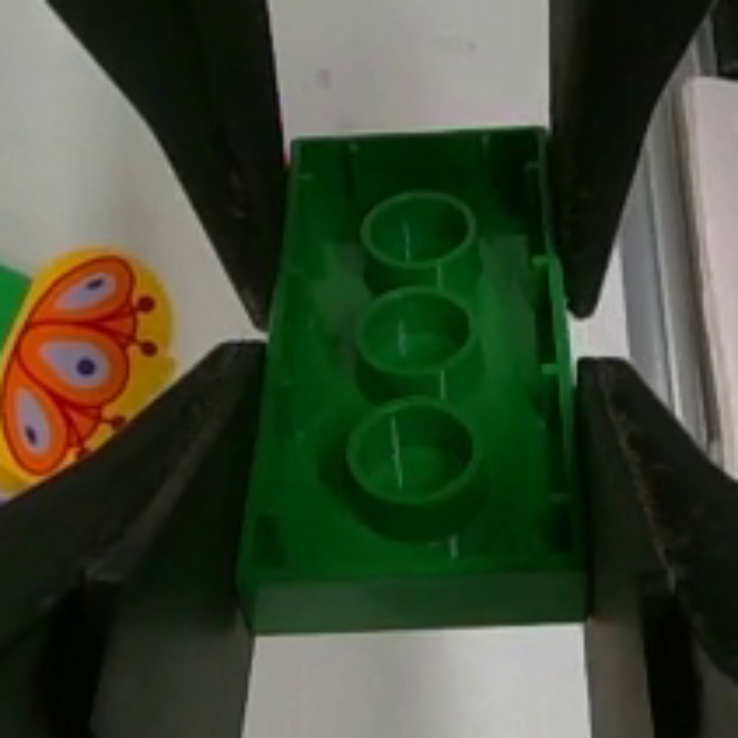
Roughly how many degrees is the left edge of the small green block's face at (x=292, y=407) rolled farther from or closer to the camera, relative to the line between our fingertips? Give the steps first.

Normal (right, down, forward): (-0.09, -0.65, -0.75)
Line between the fingertips: (1.00, 0.01, -0.09)
Result: Farther from the camera by 2 deg.

